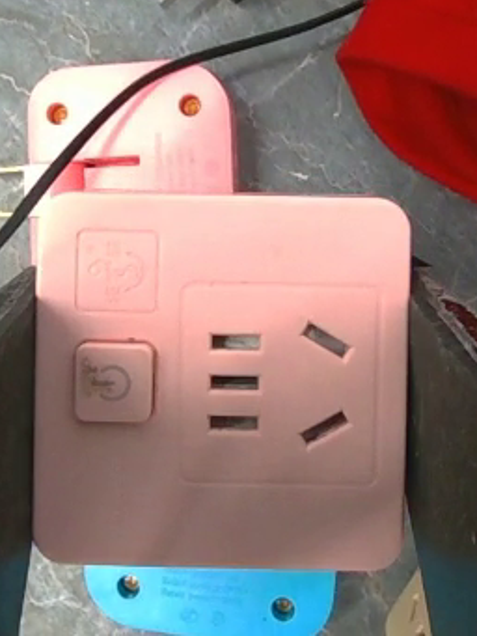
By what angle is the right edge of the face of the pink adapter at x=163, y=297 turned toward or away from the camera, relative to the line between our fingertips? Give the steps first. Normal (right, down, forward): (0.00, 0.16, -0.99)
Line between the fingertips: (1.00, 0.00, 0.01)
Result: Toward by 1 degree
